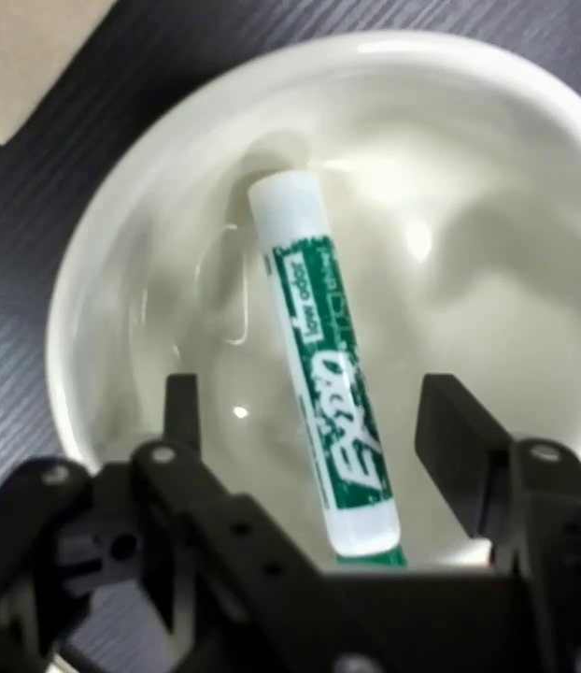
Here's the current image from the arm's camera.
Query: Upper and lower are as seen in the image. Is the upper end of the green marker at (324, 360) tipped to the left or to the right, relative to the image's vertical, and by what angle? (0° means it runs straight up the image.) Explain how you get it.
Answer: Ends: upper (281, 172); lower (368, 555)
Result: 13° left
